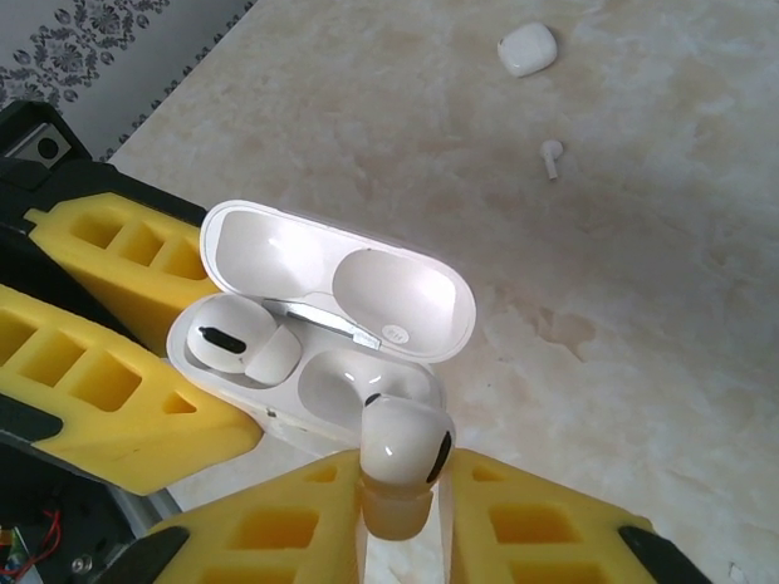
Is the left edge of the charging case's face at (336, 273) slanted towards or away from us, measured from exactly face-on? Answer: away from us
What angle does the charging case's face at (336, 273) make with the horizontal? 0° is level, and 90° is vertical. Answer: 38°
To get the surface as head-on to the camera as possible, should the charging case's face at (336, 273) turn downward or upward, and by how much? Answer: turn it 16° upward
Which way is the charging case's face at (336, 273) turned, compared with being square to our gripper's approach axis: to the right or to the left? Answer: to the left
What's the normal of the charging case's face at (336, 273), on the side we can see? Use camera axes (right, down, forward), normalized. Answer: x=-0.32, y=0.29, z=-0.90
